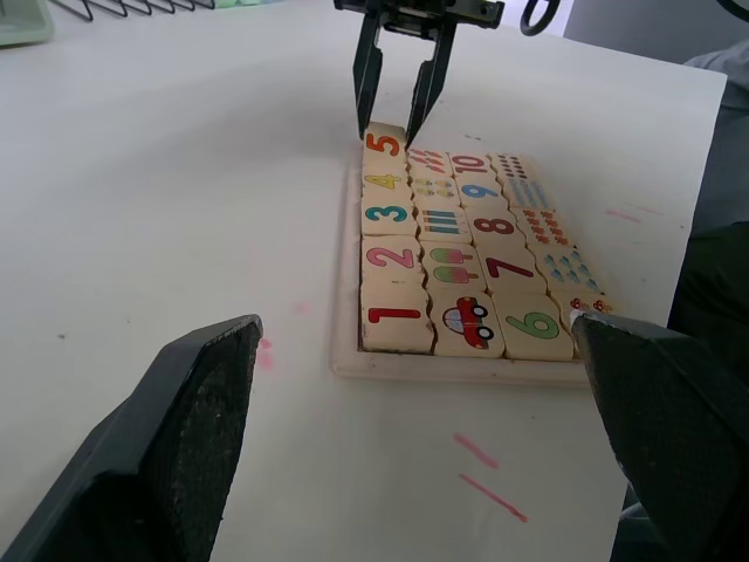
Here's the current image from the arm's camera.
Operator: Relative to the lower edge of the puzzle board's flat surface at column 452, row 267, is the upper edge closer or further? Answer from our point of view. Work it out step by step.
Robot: Normal (right, down, forward): [0.10, -0.77, -0.64]
Result: Further
